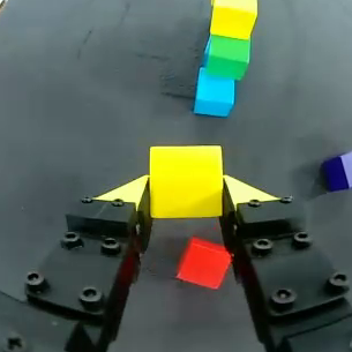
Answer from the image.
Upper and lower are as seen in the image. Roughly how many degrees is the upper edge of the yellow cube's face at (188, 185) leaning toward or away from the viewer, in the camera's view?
Away by 2 degrees.
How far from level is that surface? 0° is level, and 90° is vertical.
2 degrees.
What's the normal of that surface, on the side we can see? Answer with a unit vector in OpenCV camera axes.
(-0.02, -0.08, -1.00)
